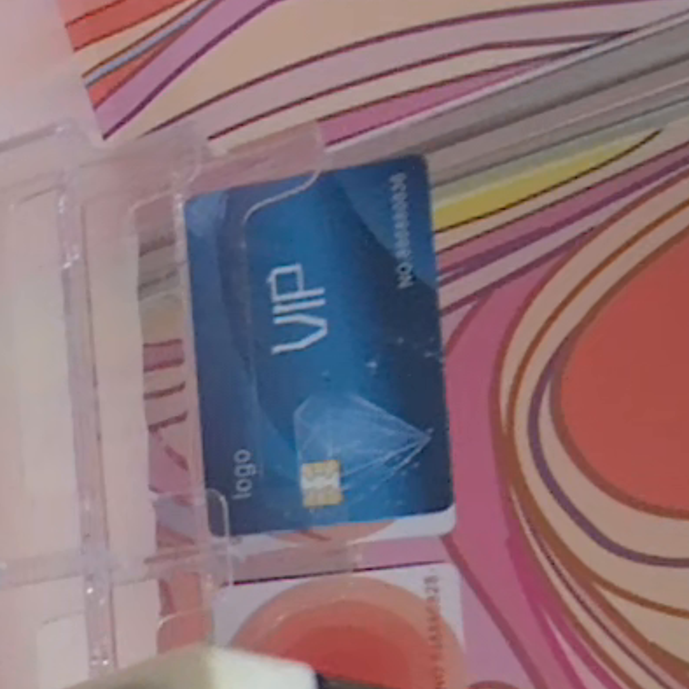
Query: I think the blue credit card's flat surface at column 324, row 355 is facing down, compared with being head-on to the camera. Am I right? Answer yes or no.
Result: no
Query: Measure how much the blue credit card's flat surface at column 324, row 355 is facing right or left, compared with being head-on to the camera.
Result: right by 26 degrees
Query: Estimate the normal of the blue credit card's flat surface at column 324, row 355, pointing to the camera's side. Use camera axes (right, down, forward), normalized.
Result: (0.42, -0.35, -0.84)
